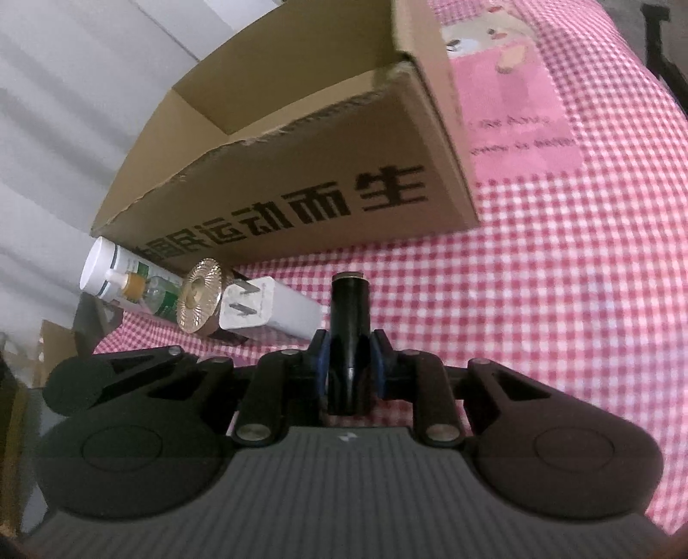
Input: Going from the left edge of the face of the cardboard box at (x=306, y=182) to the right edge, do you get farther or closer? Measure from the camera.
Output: Closer.
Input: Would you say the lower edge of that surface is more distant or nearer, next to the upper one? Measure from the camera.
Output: More distant.
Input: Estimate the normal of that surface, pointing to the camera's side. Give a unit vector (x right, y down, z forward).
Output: [-0.07, 0.95, -0.32]
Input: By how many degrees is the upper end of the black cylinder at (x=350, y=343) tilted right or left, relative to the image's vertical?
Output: 0 degrees.
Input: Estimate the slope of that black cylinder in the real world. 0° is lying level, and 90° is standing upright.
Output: 8 degrees.
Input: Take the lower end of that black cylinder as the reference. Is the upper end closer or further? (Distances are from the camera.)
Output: Further.
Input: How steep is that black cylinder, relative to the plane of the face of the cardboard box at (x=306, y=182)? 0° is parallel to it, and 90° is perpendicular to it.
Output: 76 degrees.
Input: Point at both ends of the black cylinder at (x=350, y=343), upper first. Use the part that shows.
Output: (x=350, y=272) and (x=350, y=415)
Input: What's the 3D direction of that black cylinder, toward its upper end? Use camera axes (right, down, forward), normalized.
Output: [0.01, -0.85, 0.53]
